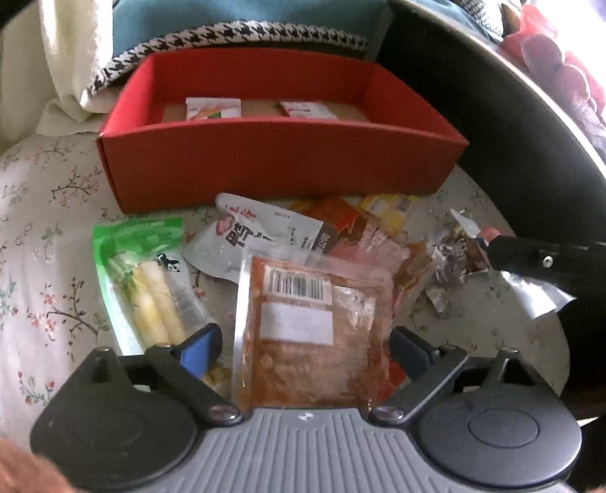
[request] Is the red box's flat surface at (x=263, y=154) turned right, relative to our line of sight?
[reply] Yes
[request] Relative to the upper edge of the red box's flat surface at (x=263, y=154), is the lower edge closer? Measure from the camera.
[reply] No
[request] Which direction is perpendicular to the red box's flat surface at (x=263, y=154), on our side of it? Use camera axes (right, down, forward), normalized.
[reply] (0.26, 0.82, -0.50)
